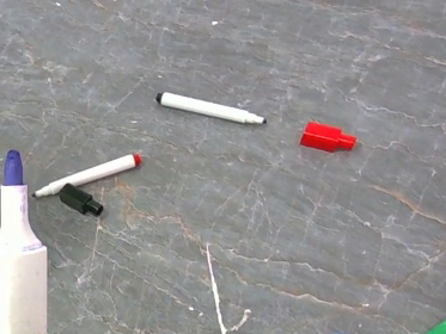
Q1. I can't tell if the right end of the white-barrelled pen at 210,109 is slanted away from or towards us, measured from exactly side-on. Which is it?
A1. Towards us.

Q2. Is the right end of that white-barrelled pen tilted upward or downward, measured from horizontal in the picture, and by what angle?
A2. Downward by 13 degrees.

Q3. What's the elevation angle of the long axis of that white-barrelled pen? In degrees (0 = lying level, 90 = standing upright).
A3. 1 degree.

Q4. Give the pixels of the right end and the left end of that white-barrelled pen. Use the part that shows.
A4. 266,122 and 156,97

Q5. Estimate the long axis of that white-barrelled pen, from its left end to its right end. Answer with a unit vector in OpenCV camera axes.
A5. x=0.95, y=0.29, z=-0.09

